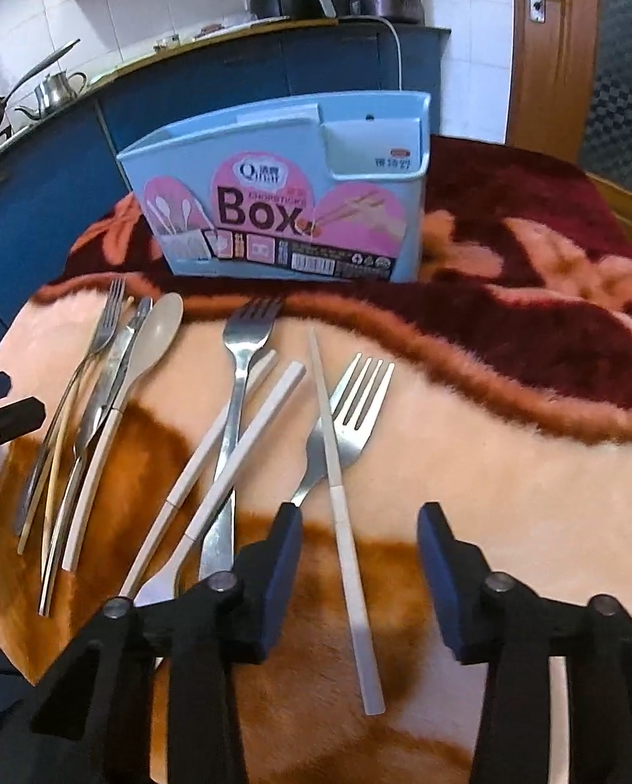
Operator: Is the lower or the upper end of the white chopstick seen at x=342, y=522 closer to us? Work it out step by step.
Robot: Ends: lower x=377, y=714; upper x=313, y=326
Axis, upper to lower (right, down, forward): [0.10, 0.78, -0.62]
Result: The lower end
